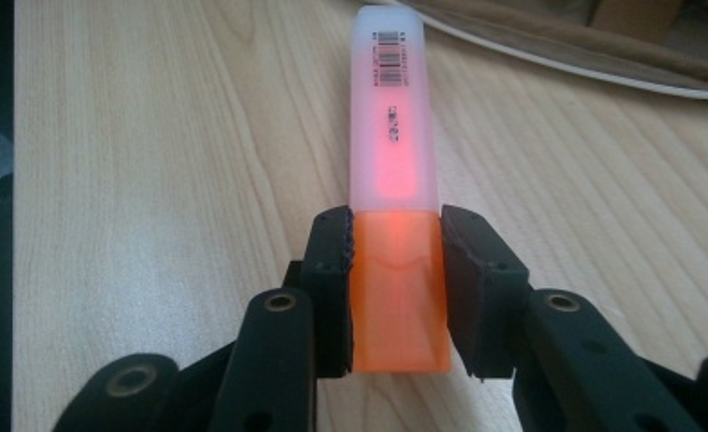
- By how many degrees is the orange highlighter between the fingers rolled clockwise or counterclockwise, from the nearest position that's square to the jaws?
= 1 deg CCW.
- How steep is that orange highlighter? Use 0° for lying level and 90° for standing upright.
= 0 deg.
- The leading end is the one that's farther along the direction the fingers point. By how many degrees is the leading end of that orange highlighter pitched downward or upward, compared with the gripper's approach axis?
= 48 deg up.
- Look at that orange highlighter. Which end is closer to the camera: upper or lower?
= Lower.
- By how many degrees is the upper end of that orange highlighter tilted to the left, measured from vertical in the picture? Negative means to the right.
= 3
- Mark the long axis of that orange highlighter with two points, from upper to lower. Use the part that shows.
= (384, 5) and (403, 371)
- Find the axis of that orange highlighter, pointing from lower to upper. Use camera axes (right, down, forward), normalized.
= (0.00, -0.91, 0.40)
